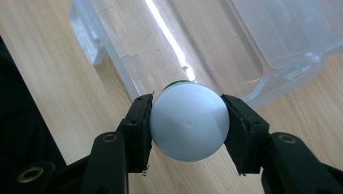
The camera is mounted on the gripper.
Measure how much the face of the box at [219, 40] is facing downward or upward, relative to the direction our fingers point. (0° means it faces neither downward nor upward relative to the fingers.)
20 deg upward.
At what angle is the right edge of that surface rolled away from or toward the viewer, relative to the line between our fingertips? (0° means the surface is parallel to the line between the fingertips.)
0 deg.
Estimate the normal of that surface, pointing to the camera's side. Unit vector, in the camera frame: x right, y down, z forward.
[0.01, -0.05, -1.00]
